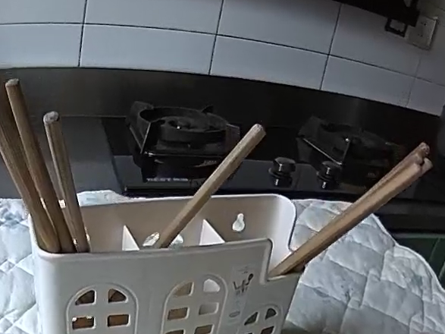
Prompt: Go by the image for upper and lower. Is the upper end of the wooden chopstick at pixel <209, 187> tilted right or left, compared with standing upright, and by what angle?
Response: right by 29°

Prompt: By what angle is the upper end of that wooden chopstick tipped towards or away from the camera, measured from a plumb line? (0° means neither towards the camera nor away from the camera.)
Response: towards the camera by 1°

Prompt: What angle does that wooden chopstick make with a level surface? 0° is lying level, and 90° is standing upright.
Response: 61°

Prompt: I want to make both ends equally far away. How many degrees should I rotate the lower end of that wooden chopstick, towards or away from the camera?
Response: turn it towards the camera by 20°

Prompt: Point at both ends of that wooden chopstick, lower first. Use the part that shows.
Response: <157, 248> and <262, 127>

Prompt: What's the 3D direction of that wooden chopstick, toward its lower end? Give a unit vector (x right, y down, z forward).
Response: [-0.63, 0.73, 0.29]

